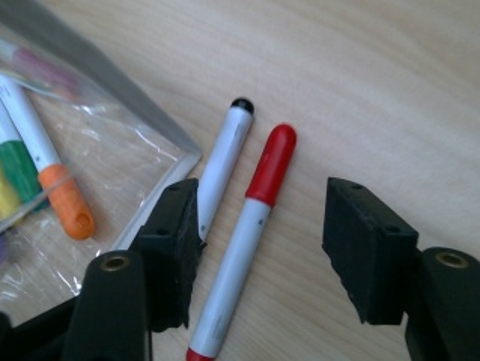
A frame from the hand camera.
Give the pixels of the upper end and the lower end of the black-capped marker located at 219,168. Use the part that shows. 245,98 and 195,237
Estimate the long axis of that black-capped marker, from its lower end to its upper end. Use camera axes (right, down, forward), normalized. (0.32, -0.93, 0.17)
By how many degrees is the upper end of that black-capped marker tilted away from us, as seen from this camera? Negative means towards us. 11
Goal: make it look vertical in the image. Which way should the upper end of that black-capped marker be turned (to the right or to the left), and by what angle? turn it left by 20°
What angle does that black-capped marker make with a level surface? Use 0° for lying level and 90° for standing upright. 1°
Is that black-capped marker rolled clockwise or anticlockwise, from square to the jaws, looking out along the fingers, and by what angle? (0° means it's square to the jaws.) clockwise by 21°
